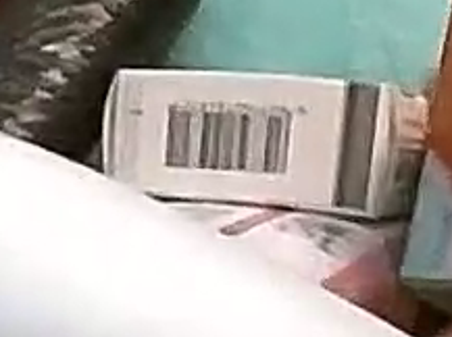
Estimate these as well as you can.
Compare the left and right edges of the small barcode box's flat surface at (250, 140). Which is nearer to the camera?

the right edge

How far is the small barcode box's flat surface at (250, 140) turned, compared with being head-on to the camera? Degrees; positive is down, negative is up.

-11

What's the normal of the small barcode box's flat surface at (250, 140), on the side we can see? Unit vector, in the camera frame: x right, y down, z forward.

(-0.27, -0.17, -0.95)

